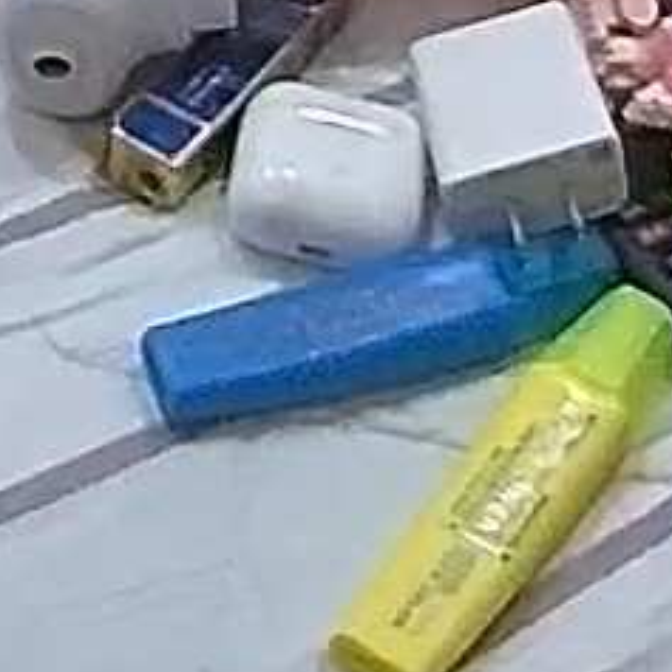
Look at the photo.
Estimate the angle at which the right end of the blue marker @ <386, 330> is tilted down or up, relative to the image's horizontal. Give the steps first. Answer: Ends: right <625, 262>; left <145, 389>
Result: 15° up
